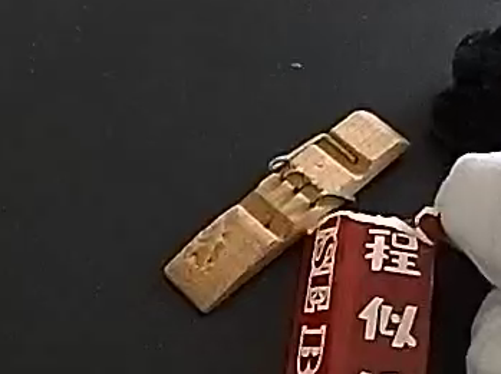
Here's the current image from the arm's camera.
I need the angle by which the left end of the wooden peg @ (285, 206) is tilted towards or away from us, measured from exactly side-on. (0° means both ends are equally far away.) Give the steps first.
Ends: left (181, 294); right (389, 118)
Axis, right to left (right, down, forward): x=-0.71, y=0.58, z=-0.40
Result: 25° towards

